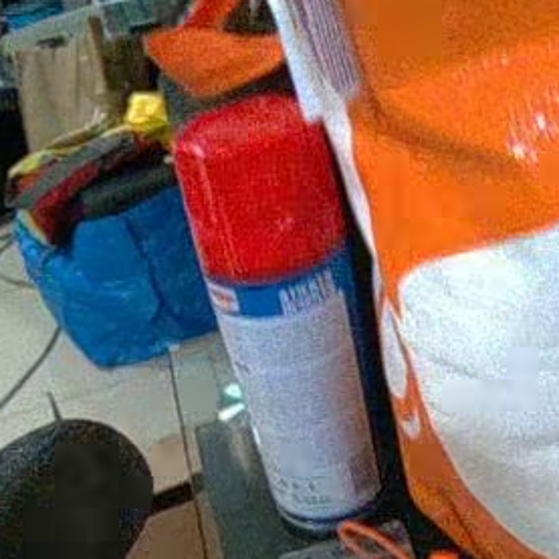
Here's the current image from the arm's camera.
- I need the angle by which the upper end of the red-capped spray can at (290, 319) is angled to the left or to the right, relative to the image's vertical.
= 13 deg left
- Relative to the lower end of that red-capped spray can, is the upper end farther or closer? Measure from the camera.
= closer
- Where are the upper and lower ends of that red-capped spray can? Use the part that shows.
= (238, 101) and (339, 527)
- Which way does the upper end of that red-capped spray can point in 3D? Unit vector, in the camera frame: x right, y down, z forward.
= [-0.20, -0.86, -0.48]
